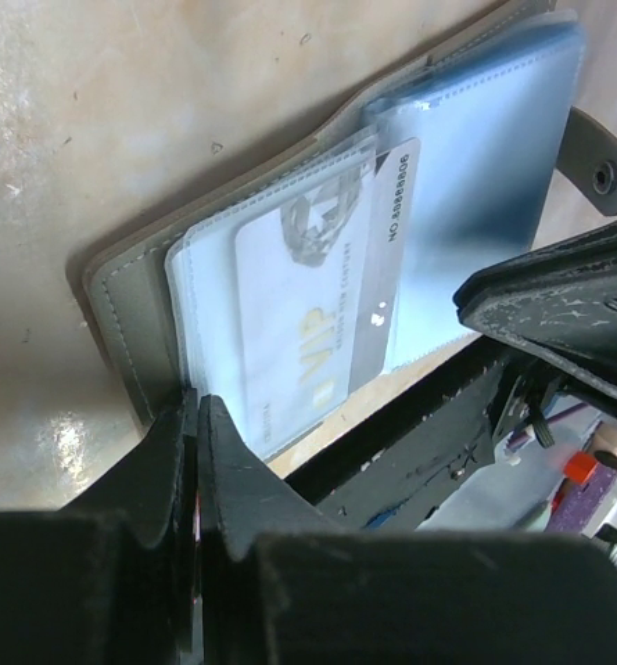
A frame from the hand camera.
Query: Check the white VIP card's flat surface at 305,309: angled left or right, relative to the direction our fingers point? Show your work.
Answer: Normal (right, down, forward): (0.67, 0.50, -0.54)
Fingers: (-0.12, -0.76, 0.64)
Result: Right.
